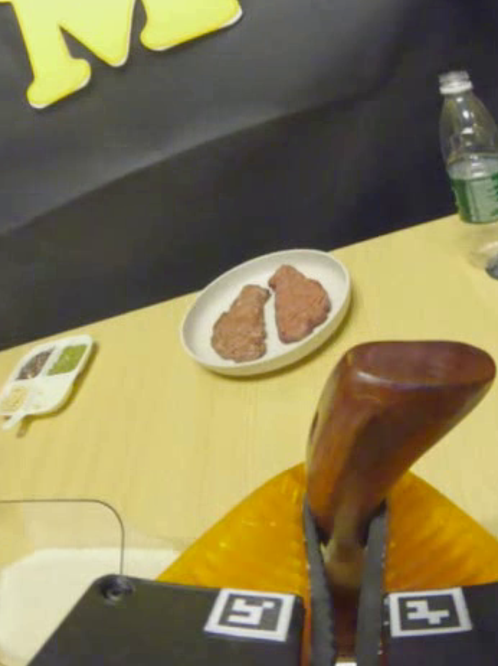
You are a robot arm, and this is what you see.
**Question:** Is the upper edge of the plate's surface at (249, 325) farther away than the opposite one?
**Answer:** Yep.

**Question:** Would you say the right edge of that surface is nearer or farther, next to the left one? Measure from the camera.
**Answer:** Nearer.

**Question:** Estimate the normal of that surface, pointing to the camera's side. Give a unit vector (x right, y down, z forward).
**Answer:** [-0.45, -0.67, -0.59]

